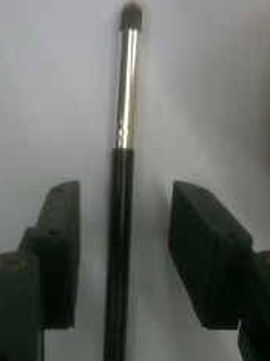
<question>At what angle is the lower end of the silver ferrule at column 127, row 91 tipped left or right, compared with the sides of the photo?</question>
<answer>Left by 3°</answer>
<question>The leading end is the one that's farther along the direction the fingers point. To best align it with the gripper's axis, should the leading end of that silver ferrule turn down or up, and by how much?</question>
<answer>Turn it down by 71°</answer>
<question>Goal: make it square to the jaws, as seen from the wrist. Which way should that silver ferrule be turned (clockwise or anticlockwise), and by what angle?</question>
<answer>Turn it anticlockwise by 3°</answer>
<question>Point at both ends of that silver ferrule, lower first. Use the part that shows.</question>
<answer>column 124, row 147 and column 130, row 29</answer>
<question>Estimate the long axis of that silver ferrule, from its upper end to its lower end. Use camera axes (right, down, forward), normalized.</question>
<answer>x=-0.05, y=1.00, z=-0.04</answer>
